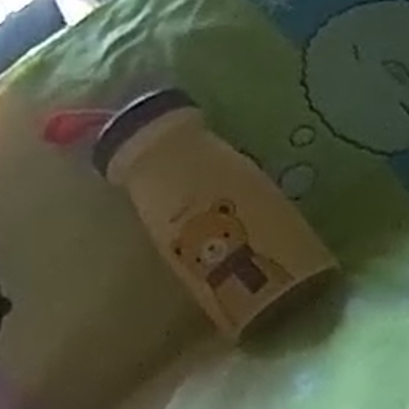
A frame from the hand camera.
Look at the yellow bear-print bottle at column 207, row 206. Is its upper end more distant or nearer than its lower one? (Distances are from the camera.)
more distant
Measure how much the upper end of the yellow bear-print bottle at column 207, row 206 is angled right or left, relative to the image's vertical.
left by 39 degrees
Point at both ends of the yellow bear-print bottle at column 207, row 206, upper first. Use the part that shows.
column 123, row 107 and column 289, row 308
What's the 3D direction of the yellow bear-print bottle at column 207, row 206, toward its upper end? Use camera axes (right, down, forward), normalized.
[-0.56, -0.72, 0.42]
